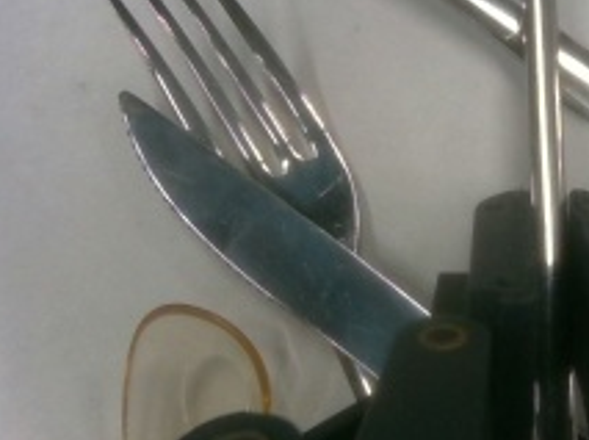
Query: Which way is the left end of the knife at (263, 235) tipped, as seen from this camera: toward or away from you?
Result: Away.
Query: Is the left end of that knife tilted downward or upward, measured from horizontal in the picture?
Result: Up.
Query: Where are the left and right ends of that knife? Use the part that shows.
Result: (107, 107) and (401, 346)
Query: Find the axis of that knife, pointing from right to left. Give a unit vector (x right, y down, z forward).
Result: (-0.71, -0.59, 0.39)
